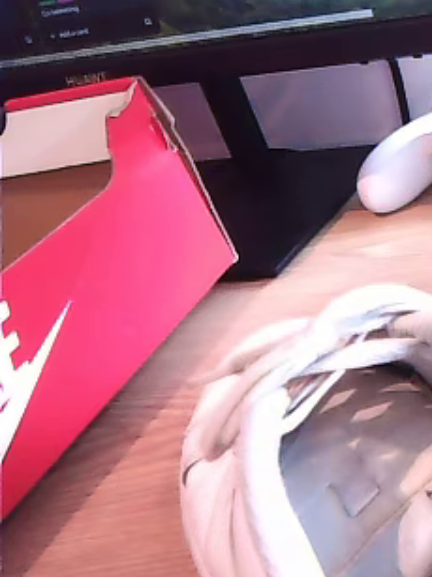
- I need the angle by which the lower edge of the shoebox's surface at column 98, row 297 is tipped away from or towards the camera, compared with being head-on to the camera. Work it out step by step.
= Normal (right, down, forward): x=0.80, y=-0.07, z=-0.59
Result: 5° towards the camera
